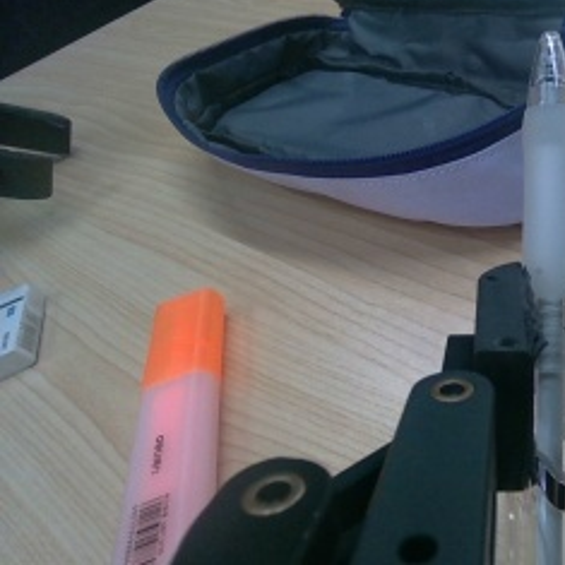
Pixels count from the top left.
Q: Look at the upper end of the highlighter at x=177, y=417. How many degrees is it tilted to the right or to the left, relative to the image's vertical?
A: 8 deg right
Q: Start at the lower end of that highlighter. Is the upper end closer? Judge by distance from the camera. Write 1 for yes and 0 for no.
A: 0
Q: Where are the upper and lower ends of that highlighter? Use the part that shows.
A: x=194, y=288 and x=157, y=564
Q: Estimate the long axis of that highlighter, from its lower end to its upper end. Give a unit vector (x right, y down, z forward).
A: x=-0.02, y=-0.70, z=0.71
